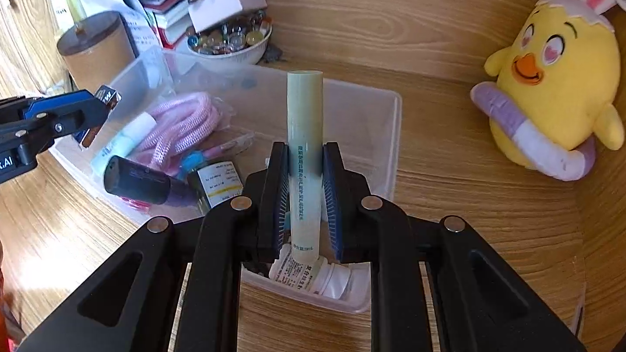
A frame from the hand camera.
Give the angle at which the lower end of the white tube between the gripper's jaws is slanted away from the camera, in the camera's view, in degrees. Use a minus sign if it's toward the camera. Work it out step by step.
Ends: lower <306, 264>; upper <304, 71>
Axis, upper to lower (right, down, forward): x=0.00, y=0.92, z=0.40
Result: 25
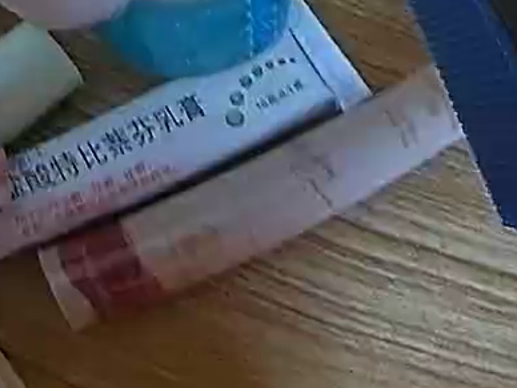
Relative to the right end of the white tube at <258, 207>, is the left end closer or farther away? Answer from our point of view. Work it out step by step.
Ends: left <53, 294>; right <452, 98>
Axis, right to left (right, down, forward): x=-0.86, y=0.45, z=-0.25
Result: closer
